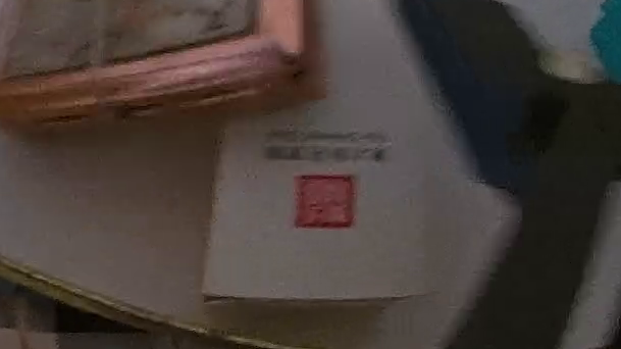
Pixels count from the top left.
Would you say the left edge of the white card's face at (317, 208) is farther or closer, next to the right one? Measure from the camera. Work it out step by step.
Normal (right, down, forward): x=0.15, y=-0.25, z=-0.96
Result: Closer
